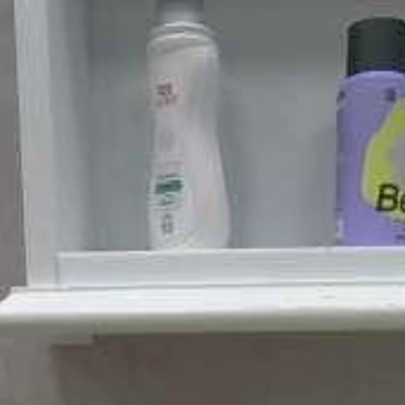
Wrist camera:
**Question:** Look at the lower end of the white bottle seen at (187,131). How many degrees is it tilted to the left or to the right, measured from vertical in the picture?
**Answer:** Right by 2 degrees.

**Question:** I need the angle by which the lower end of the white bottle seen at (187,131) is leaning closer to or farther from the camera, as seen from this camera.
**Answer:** Closer by 17 degrees.

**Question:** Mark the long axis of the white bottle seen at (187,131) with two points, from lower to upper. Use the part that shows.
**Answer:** (191,249) and (182,0)

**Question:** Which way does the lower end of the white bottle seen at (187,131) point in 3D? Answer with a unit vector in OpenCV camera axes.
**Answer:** x=0.03, y=0.97, z=-0.23

